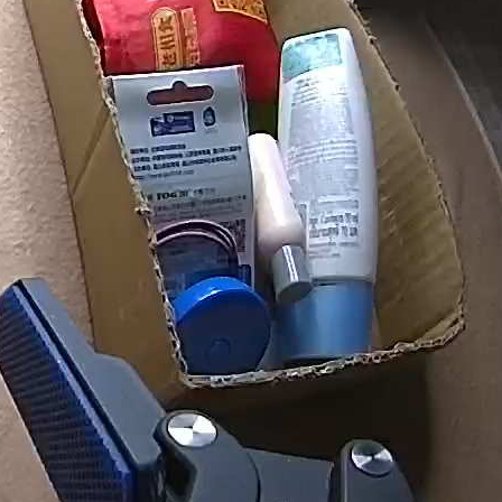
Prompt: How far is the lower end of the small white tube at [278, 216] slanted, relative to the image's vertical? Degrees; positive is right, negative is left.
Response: 11

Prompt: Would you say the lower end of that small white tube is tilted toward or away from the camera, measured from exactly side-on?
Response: toward

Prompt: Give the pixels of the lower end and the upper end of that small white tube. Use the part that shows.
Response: [292, 301] and [259, 132]

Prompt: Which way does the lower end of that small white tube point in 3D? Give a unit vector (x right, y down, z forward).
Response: x=0.18, y=0.88, z=-0.44

